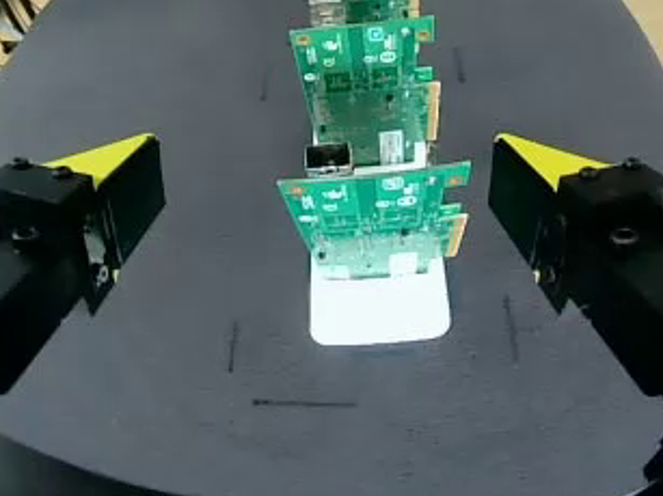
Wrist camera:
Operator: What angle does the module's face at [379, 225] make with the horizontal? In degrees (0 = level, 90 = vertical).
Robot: 89 degrees
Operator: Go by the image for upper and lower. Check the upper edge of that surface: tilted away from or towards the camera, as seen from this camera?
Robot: towards
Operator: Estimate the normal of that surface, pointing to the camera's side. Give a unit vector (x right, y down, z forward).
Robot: [0.01, 0.93, -0.36]
